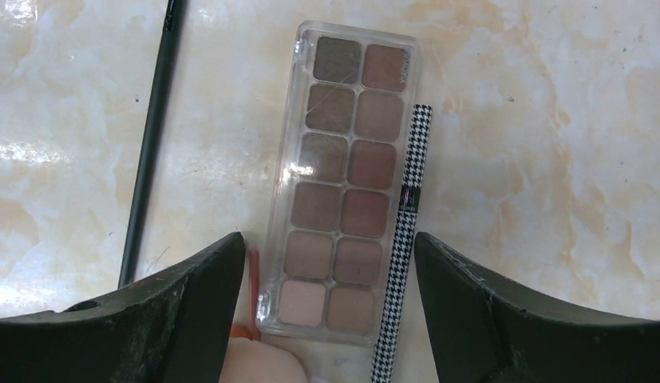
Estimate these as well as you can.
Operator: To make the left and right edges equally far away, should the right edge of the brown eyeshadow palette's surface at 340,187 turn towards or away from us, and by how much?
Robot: 0°
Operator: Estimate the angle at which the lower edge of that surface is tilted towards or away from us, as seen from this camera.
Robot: 0°
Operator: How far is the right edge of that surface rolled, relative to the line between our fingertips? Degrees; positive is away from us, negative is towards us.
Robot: -1
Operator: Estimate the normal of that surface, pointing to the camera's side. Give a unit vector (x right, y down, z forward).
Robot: x=-0.03, y=0.01, z=-1.00
